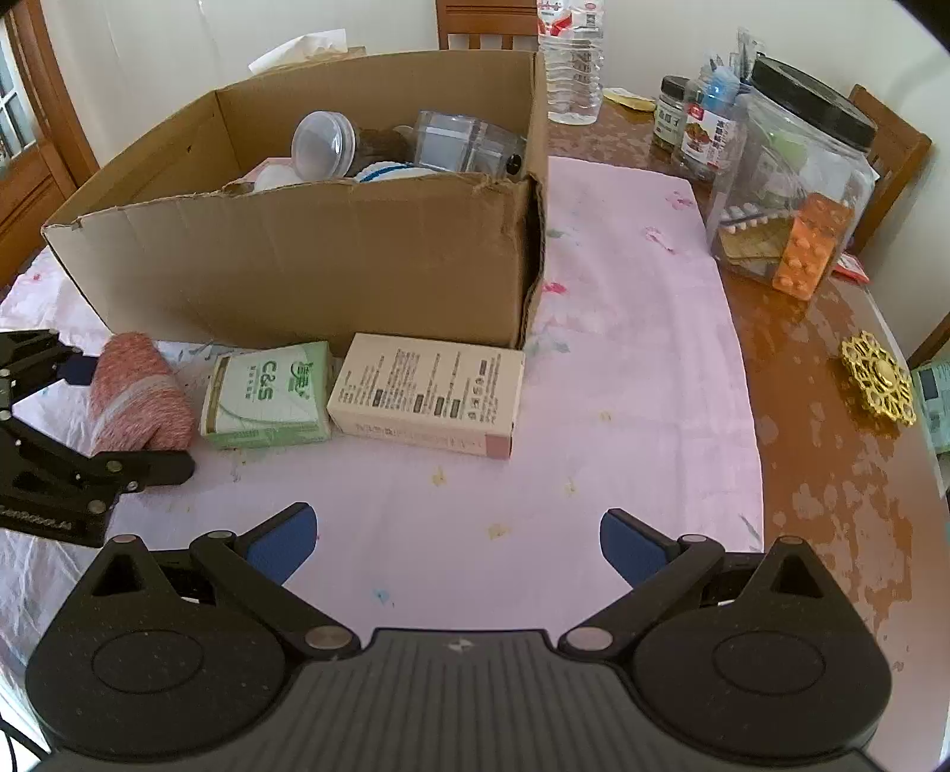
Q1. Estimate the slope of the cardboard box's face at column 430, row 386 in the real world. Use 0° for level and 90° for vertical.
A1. 5°.

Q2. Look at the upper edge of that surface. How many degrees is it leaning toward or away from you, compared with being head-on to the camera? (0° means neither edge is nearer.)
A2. 31° away.

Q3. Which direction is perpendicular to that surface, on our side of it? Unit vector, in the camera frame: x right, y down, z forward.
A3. [-0.05, -0.52, -0.85]

